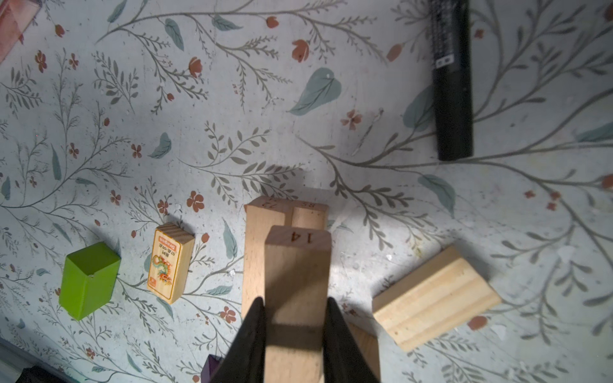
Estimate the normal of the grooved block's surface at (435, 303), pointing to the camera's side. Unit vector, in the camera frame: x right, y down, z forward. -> (-0.27, 0.21, -0.94)
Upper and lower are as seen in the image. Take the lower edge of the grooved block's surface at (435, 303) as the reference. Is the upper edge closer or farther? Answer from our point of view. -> Closer
